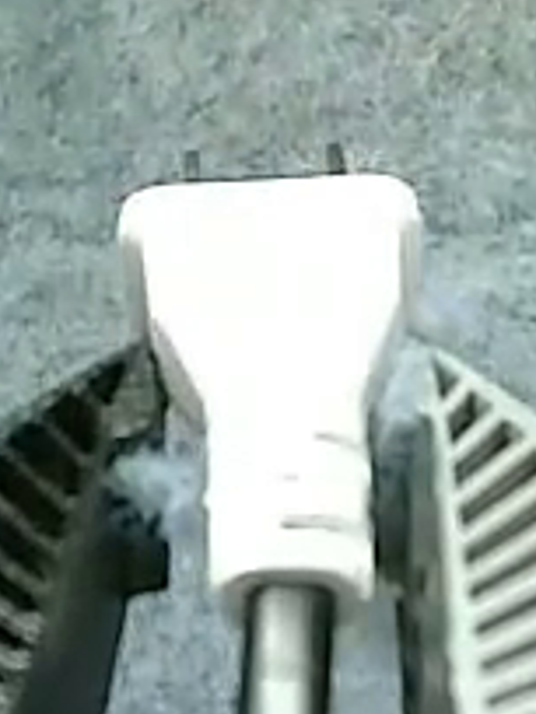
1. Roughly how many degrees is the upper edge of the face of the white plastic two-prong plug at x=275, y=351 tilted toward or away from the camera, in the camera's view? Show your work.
Normal (right, down, forward): (-0.09, -0.54, -0.84)
Result: 33 degrees away.
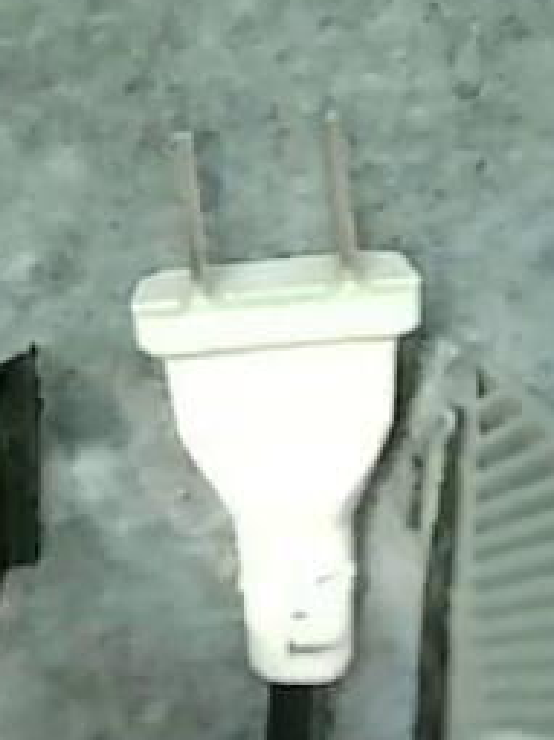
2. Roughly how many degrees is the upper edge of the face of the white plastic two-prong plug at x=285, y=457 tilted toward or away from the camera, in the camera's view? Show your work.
Normal (right, down, forward): (0.03, 0.32, -0.95)
Result: 22 degrees toward.
